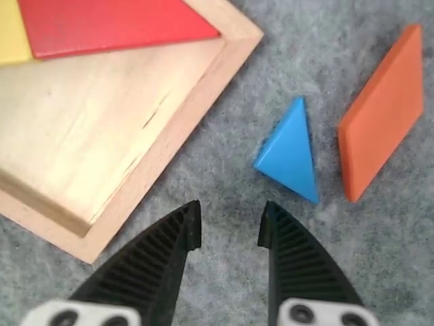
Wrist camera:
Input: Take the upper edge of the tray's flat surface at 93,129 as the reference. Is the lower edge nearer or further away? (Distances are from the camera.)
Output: further away
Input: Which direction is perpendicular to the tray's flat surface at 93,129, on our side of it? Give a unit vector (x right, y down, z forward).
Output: [0.05, 0.27, -0.96]
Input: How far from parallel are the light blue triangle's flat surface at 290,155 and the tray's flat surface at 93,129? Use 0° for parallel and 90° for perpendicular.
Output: 1°
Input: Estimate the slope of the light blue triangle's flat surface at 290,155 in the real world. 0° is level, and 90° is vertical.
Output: 2°
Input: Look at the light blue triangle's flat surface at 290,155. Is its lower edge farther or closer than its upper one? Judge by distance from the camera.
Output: farther
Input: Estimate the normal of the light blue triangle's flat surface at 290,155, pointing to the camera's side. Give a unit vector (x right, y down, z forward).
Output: [0.04, 0.27, -0.96]
